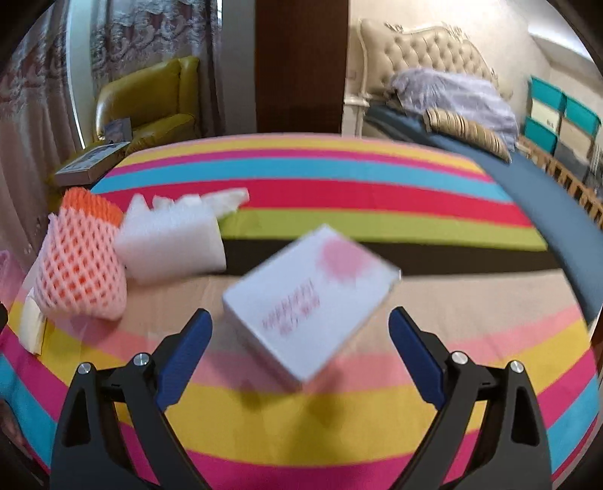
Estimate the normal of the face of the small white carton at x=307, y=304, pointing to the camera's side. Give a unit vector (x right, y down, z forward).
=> [0.04, -0.68, -0.74]
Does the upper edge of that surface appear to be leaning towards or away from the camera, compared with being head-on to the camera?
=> Away
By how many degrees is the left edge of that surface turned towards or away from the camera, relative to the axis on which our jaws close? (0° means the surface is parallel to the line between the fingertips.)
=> 2 degrees towards
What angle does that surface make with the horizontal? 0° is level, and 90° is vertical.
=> 3 degrees
